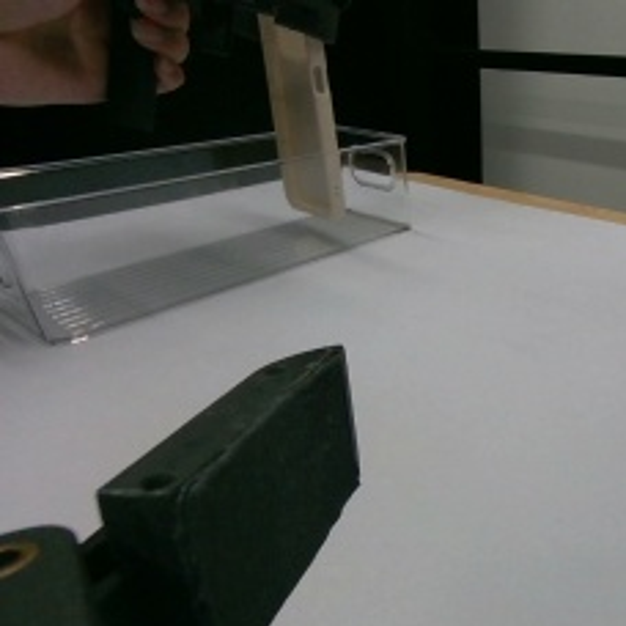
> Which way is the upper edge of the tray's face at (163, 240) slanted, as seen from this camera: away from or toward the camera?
toward
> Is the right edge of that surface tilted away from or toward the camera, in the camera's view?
away
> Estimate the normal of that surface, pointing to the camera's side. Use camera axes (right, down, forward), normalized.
x=0.58, y=0.33, z=-0.74
